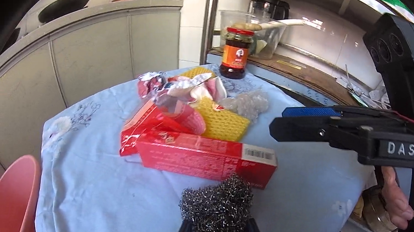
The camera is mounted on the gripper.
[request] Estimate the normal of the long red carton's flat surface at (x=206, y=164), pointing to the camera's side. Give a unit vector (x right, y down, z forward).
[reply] x=-0.21, y=0.50, z=-0.84
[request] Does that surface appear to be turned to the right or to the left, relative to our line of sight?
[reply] left
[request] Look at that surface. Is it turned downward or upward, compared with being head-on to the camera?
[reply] down
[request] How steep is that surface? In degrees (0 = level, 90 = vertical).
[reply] 89°
